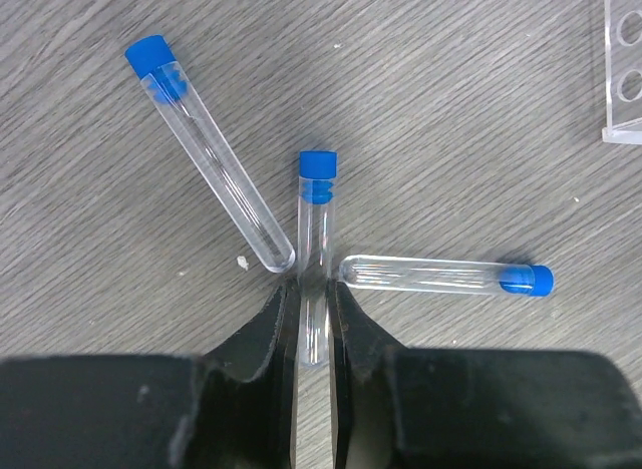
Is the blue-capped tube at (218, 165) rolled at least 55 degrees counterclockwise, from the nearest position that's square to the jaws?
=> no
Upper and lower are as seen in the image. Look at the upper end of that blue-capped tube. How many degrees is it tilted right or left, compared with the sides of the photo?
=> 32 degrees left
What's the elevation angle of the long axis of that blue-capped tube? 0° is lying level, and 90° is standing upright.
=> 2 degrees
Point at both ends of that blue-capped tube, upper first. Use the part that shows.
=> (139, 40) and (284, 271)
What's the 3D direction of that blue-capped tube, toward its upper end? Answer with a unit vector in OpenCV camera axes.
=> [-0.46, -0.82, -0.34]
